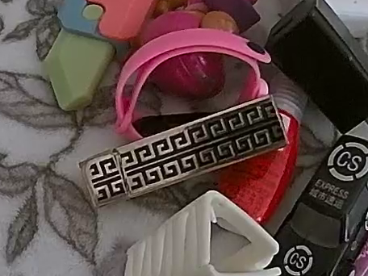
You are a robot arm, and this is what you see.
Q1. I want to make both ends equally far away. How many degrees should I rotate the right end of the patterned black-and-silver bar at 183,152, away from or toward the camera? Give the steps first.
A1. Ends: right 280,118; left 86,186
Axis, left to right (right, down, forward): x=0.94, y=-0.33, z=-0.11
Result: Turn it away from the camera by 7°

